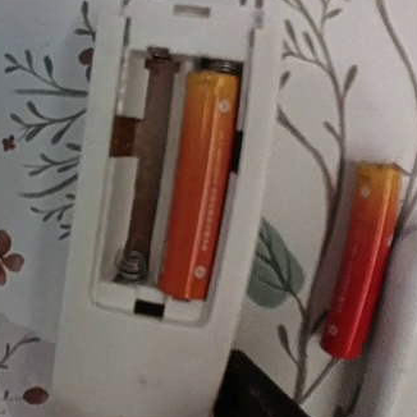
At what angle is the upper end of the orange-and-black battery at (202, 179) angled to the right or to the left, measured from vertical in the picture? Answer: to the right by 9°
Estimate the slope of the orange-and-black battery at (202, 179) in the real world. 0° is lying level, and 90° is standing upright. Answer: 2°
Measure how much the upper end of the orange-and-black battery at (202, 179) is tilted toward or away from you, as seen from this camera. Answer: toward me by 3°
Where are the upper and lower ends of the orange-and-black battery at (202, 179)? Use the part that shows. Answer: (218, 59) and (180, 299)
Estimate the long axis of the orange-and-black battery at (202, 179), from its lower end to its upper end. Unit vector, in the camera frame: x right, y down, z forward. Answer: [0.16, -0.98, -0.11]
